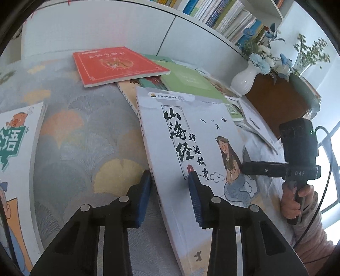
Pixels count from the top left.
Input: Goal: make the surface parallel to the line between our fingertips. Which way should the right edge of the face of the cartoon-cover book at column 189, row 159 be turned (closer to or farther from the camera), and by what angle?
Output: Turn it closer to the camera by 23°
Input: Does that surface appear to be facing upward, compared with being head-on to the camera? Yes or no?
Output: Yes
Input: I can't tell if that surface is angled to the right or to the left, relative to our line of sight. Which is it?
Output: To the right
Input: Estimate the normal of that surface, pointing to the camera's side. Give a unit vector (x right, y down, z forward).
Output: [0.41, -0.50, -0.76]
